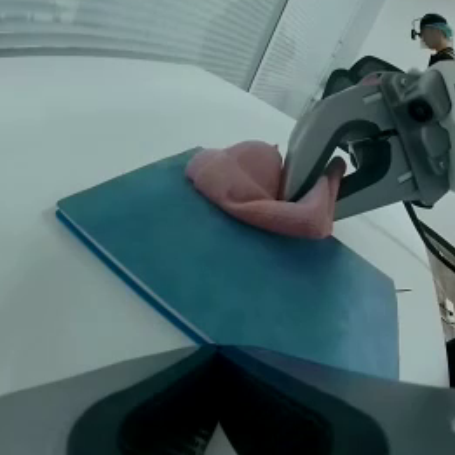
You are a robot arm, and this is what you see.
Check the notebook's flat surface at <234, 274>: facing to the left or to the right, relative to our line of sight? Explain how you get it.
Normal (right, down, forward): x=0.40, y=-0.69, z=-0.60
Result: To the right
